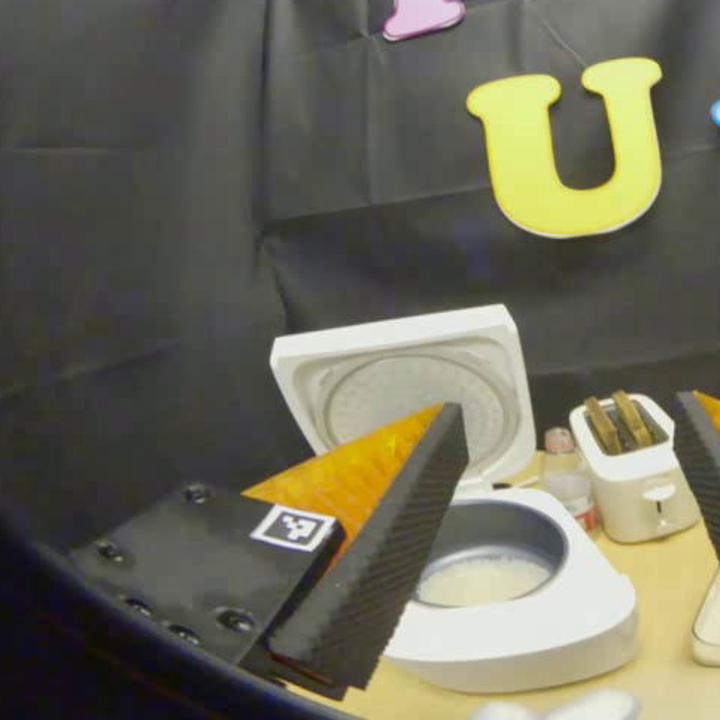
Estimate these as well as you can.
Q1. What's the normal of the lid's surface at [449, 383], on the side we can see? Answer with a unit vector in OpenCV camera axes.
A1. (-0.06, 0.54, -0.84)

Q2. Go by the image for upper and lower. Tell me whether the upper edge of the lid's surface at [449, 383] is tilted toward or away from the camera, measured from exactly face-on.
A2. Toward the camera

